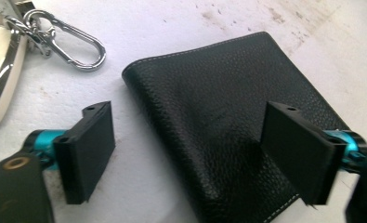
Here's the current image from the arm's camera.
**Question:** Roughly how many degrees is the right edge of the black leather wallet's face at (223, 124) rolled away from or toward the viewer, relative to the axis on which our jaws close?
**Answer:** Away from the viewer by 13°.

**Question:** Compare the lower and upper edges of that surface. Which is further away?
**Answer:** The upper edge.

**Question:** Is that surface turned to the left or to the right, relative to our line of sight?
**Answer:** To the right.

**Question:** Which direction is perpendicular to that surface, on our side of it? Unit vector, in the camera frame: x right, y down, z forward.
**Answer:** (0.29, -0.43, -0.85)

